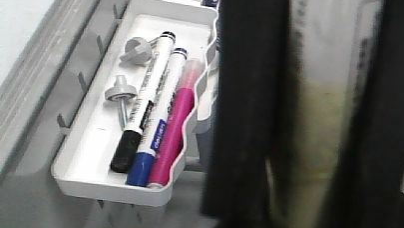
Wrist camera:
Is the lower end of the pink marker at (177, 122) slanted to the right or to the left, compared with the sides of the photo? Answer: To the left
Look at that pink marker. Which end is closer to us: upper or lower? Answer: The lower end
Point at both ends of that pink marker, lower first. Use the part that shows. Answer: (156, 189) and (195, 59)
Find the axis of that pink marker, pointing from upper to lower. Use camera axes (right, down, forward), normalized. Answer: [-0.19, 0.79, -0.58]
